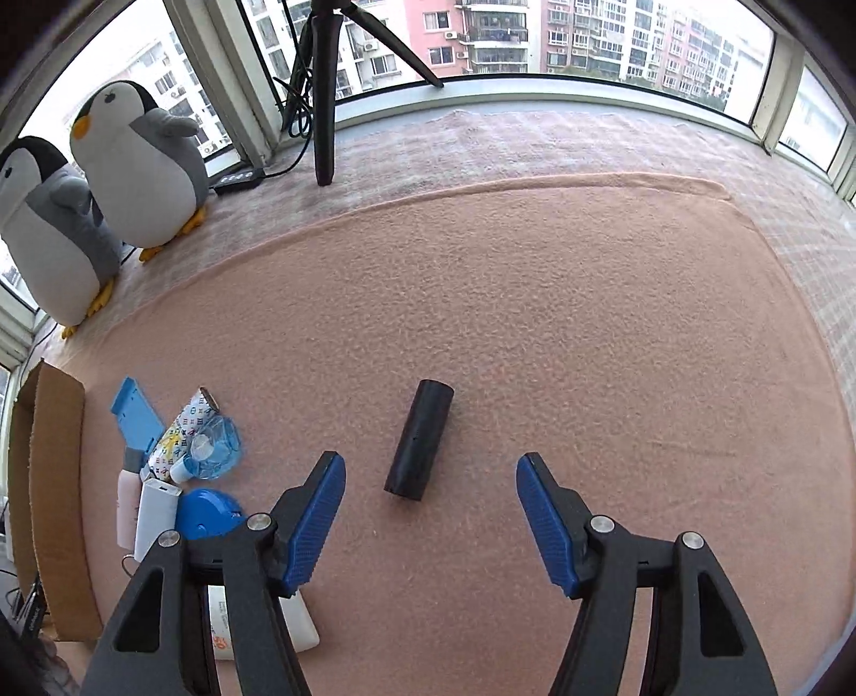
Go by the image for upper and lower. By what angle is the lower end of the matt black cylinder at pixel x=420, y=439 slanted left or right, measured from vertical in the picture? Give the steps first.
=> Ends: lower x=402, y=496; upper x=439, y=381
Result: 18 deg left
